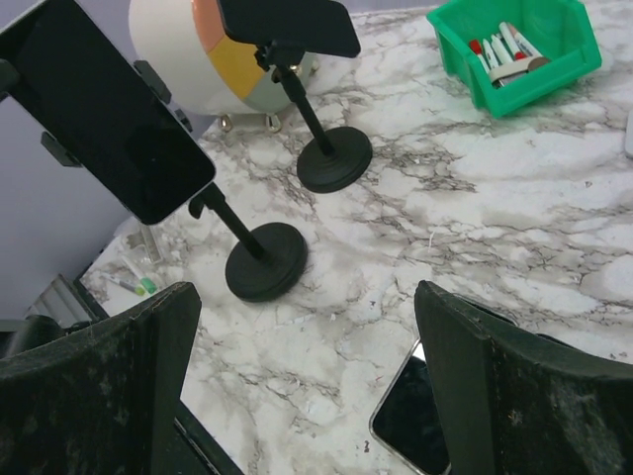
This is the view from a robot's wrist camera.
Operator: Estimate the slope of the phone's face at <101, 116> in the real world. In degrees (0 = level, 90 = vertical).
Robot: 67°
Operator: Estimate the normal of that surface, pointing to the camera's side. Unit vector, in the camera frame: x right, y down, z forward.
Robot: x=0.31, y=0.28, z=-0.91
